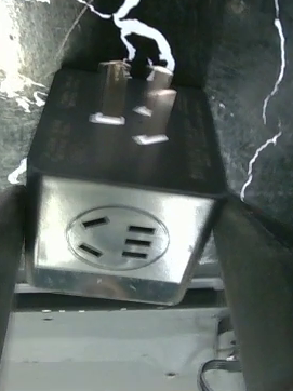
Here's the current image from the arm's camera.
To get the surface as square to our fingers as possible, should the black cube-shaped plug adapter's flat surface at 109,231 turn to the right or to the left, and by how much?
turn it 1 degree right
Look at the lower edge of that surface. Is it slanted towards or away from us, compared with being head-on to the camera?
away
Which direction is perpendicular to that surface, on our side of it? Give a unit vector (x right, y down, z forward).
x=0.02, y=0.69, z=-0.72
